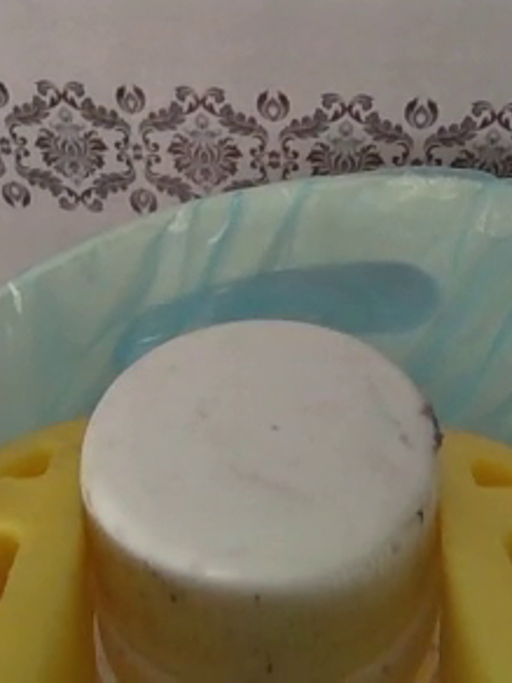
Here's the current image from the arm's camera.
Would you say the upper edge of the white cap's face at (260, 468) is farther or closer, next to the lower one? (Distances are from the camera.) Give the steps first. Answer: Normal (right, down, forward): (-0.02, -0.72, -0.70)
Result: Farther.
